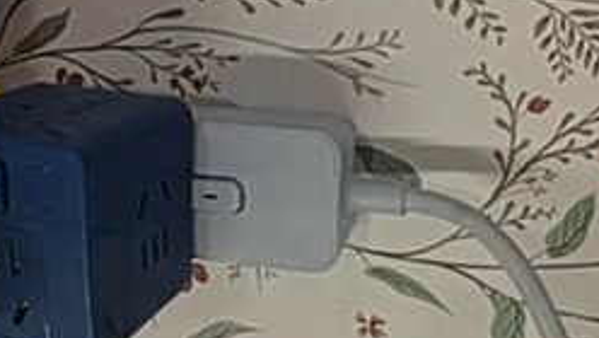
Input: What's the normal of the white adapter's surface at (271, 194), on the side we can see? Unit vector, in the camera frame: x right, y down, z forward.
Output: x=-0.18, y=0.26, z=-0.95
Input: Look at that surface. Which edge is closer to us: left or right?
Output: right
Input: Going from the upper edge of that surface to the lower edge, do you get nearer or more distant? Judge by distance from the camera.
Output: more distant
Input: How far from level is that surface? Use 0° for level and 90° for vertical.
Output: 5°
